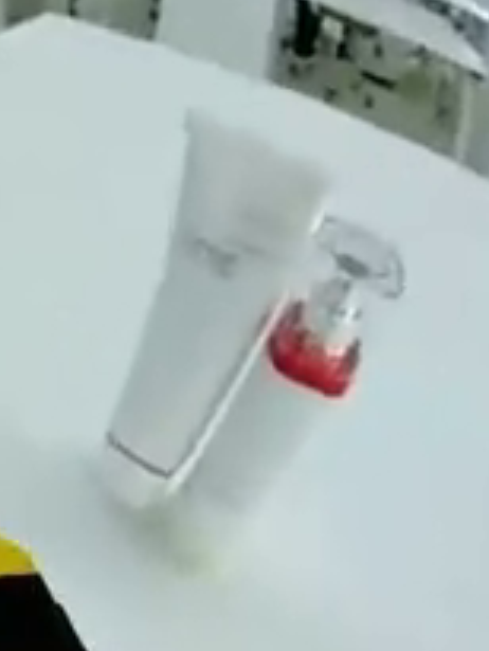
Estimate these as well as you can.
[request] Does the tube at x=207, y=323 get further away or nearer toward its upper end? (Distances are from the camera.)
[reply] Nearer
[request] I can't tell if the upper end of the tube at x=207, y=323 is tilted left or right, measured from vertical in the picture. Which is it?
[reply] Right
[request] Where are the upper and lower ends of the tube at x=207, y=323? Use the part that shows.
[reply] x=274, y=139 and x=117, y=497
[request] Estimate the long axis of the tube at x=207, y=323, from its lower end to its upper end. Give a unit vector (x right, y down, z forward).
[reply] (0.38, -0.77, -0.50)
